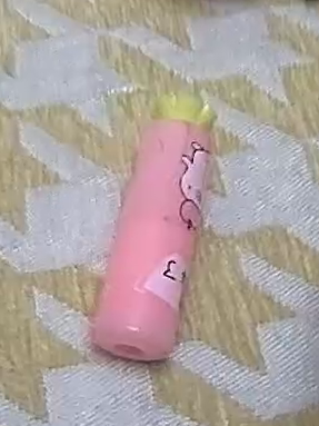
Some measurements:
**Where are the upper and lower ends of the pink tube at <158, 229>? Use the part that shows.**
<188, 97> and <126, 360>

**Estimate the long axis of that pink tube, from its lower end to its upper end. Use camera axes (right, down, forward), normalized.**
(0.20, -0.87, 0.45)

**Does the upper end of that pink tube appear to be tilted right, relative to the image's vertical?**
Yes

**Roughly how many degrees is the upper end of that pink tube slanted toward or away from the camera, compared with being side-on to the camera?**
Away from the camera by 26°

